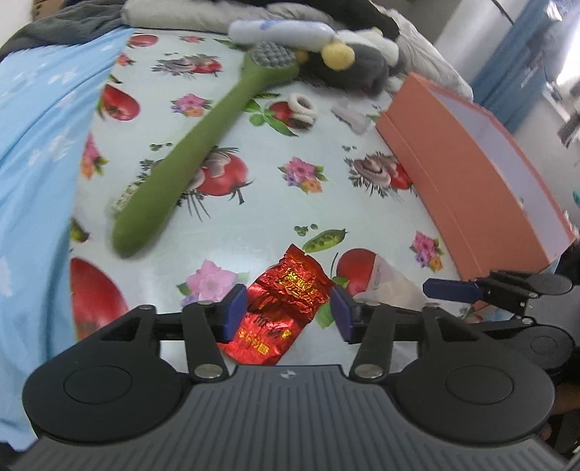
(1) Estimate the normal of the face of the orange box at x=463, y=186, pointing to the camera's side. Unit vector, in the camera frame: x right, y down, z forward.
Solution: [-0.92, 0.05, -0.39]
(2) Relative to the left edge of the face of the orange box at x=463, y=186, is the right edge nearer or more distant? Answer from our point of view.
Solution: Nearer
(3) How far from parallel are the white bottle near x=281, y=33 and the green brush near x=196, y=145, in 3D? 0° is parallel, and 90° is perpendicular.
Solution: 76°
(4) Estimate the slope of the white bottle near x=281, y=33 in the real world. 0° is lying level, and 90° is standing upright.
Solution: 19°
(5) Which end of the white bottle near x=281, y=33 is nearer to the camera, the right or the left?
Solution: The right end
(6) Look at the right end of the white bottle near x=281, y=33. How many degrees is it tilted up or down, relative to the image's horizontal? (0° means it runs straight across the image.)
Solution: Down by 3°
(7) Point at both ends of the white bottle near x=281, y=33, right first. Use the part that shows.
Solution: x=335, y=39 and x=228, y=32
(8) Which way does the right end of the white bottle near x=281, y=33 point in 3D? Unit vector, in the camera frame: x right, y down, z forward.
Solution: [0.89, 0.36, -0.28]
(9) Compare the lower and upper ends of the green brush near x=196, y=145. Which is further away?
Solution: The upper end
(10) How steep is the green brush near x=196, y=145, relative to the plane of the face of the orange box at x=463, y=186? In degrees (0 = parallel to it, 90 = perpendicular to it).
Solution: 28°
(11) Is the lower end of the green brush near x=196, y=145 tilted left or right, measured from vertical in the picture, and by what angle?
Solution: Left by 38°
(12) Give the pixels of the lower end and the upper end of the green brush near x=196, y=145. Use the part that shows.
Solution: x=122, y=257 and x=286, y=46
